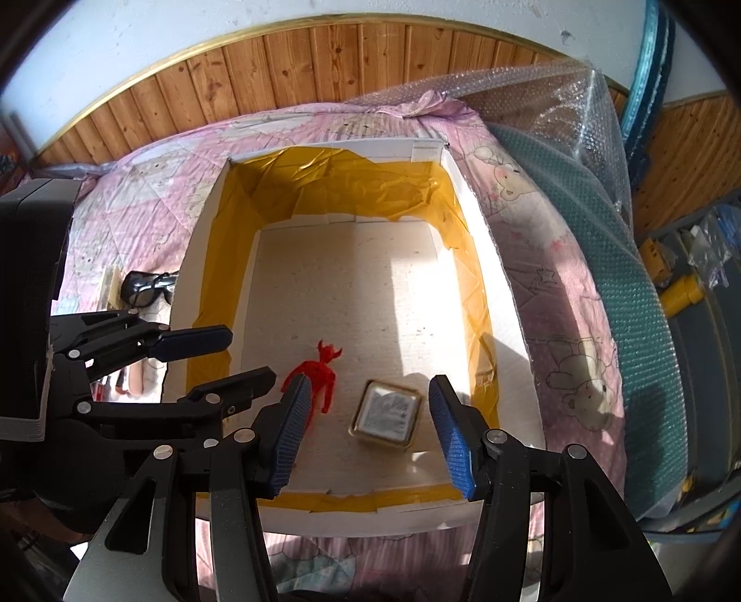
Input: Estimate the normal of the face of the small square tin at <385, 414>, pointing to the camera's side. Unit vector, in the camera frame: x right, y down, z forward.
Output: [0.04, -0.46, -0.88]
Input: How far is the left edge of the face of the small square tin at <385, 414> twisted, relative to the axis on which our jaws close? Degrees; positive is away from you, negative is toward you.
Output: -1
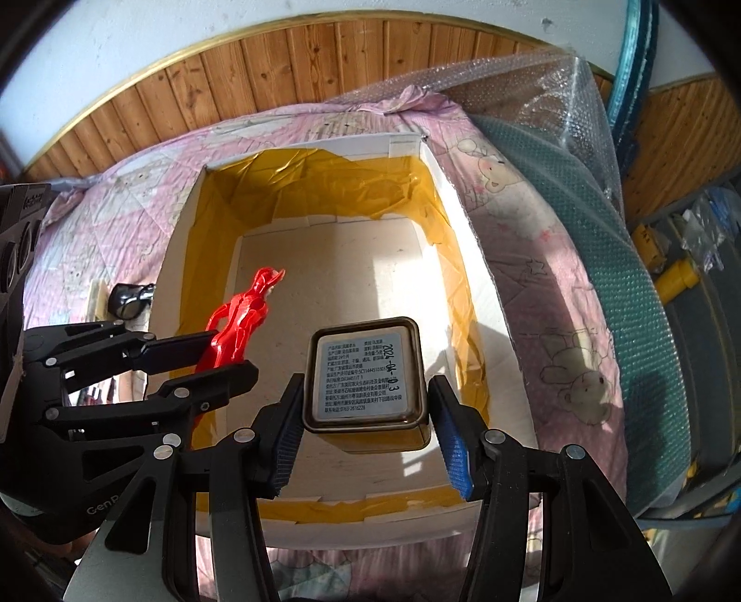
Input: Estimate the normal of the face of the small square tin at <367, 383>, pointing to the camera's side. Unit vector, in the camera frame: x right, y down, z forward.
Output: [-0.23, -0.62, -0.75]
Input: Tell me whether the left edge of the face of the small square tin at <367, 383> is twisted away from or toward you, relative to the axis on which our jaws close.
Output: away
